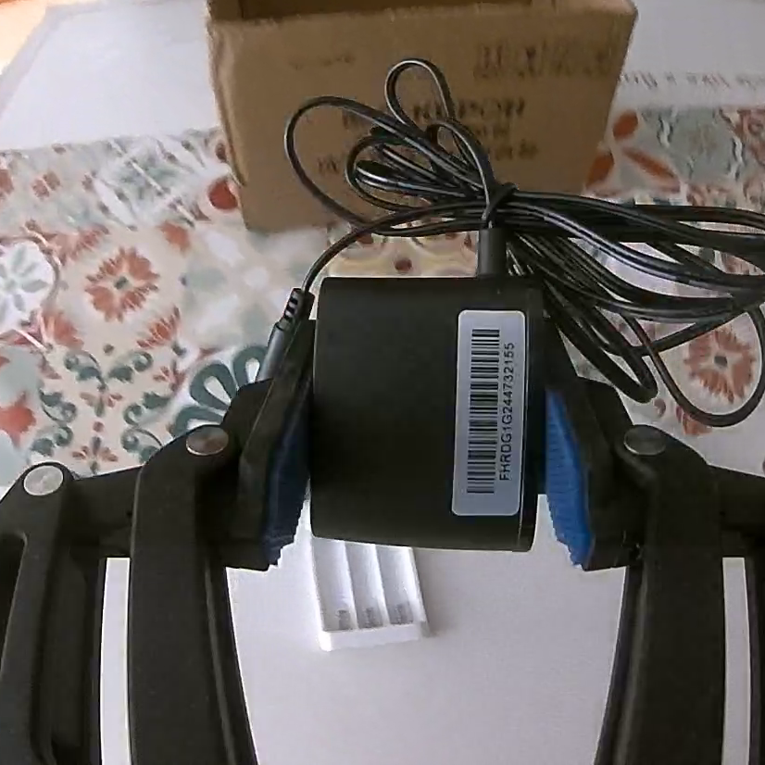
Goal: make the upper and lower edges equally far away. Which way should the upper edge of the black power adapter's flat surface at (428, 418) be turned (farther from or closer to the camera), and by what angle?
Turn it 5 degrees farther from the camera.

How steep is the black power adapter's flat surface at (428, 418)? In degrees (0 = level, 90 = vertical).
28 degrees.

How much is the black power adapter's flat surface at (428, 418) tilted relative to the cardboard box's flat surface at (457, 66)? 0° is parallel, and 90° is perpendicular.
67 degrees.

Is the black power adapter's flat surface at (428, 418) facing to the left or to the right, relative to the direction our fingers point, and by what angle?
7 degrees left.

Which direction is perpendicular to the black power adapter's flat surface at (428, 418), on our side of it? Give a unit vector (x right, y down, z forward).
[-0.16, 0.02, -0.99]

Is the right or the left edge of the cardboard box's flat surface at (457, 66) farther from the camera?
Right.

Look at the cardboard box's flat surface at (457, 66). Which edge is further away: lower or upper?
Lower.

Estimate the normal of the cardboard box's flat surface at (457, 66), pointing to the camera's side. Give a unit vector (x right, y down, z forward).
[0.15, 0.90, -0.41]

